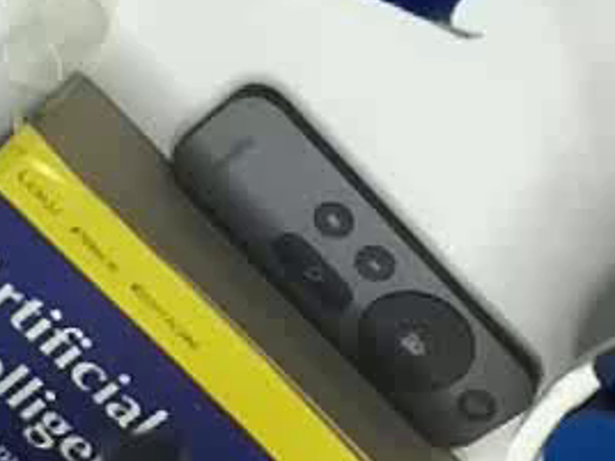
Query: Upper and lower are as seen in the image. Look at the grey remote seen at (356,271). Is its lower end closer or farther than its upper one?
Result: Farther.
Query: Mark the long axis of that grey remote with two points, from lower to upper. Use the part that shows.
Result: (504,427) and (207,114)
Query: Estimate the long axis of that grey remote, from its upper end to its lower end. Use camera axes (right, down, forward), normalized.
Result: x=0.67, y=0.70, z=0.23
